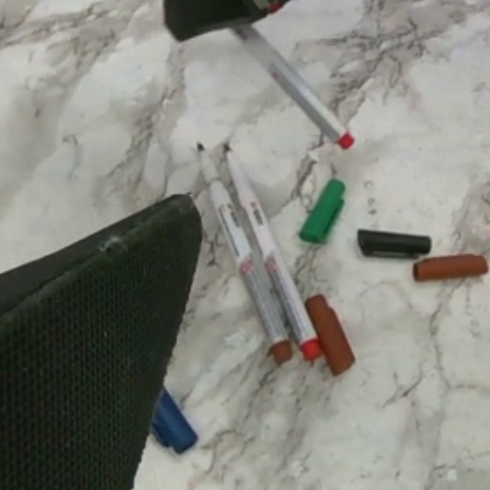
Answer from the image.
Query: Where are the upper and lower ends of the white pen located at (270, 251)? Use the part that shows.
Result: (227, 145) and (314, 359)
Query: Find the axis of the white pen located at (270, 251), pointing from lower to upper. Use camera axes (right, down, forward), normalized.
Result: (-0.33, -0.82, 0.46)
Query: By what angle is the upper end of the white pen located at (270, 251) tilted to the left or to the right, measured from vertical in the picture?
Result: left by 22 degrees
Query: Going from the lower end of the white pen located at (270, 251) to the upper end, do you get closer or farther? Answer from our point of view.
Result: farther
